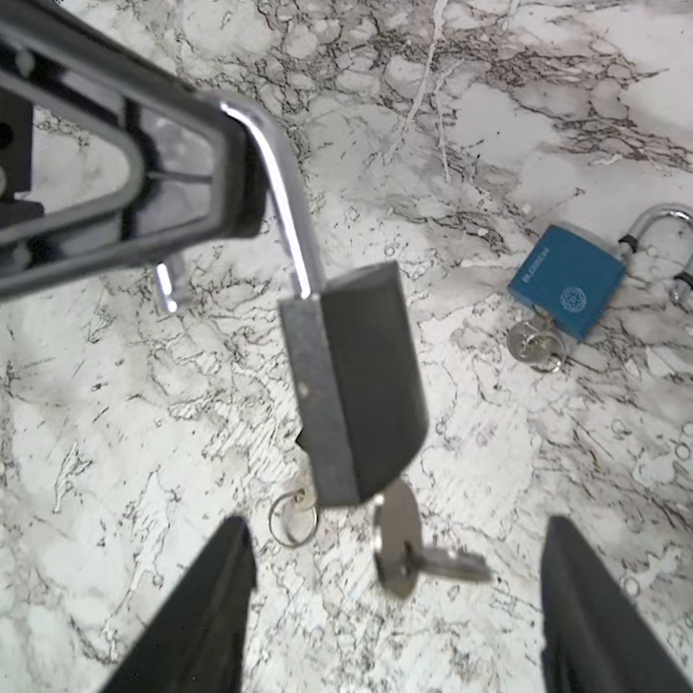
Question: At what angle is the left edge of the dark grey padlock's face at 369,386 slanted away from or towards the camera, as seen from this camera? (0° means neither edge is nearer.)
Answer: 46° towards

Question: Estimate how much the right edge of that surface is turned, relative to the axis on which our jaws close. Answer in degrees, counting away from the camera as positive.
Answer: 48

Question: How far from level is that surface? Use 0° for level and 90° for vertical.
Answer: 70°

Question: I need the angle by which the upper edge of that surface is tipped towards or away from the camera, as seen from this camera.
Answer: 4° towards

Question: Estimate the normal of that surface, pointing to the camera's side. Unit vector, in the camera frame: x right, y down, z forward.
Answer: (0.69, 0.01, -0.72)

